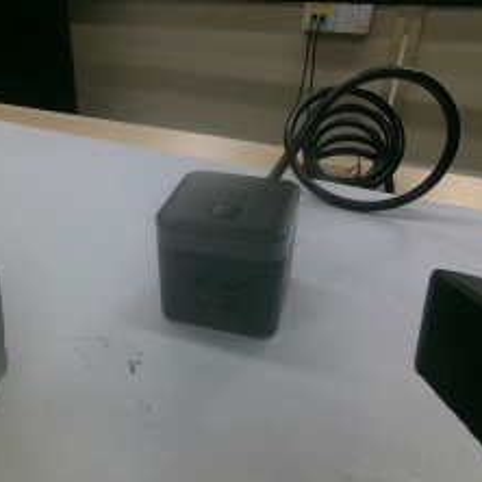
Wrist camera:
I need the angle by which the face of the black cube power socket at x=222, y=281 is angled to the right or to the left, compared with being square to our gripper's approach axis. 19° to the left.
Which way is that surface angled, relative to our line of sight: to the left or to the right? To the left.
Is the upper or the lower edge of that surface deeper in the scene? The lower edge.
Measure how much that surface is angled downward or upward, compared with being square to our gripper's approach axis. 17° downward.
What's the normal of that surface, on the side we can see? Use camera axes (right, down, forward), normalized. [-0.19, 0.51, -0.84]
